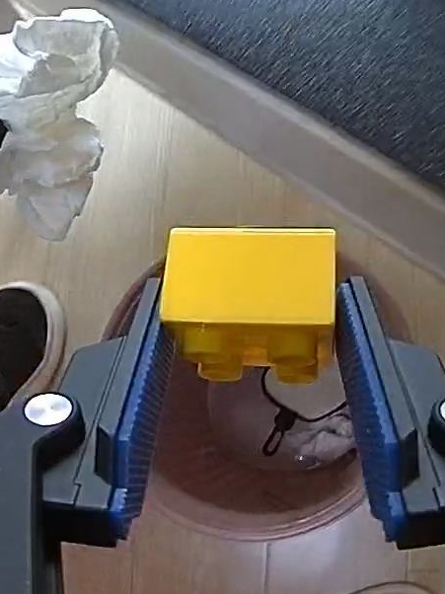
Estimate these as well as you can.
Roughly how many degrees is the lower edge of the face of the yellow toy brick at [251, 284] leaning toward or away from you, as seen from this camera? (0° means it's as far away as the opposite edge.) Toward by 19 deg
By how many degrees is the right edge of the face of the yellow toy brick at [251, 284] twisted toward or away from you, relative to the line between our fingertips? Toward by 4 deg
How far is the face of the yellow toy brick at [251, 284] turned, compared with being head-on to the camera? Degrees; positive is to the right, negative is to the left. -4
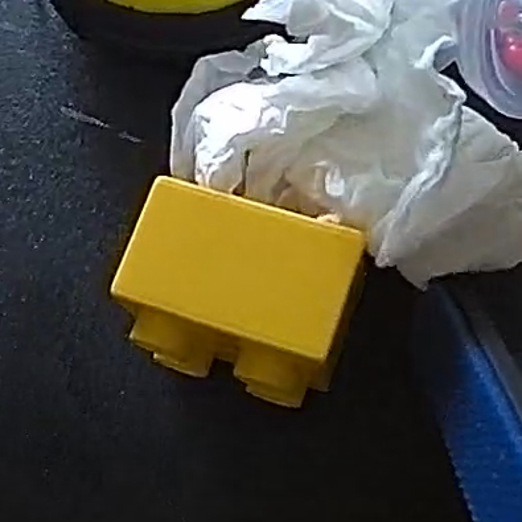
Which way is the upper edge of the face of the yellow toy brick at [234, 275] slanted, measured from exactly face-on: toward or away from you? Away
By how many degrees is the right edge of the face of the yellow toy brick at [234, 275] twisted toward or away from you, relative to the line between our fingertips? Toward by 10 deg
